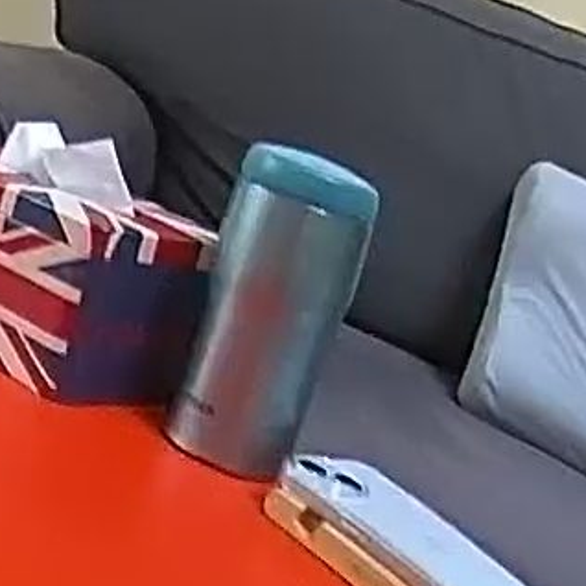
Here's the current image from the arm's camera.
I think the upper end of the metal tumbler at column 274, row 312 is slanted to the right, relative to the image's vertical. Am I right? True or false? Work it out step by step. Ends: upper column 323, row 158; lower column 221, row 468
Result: True.
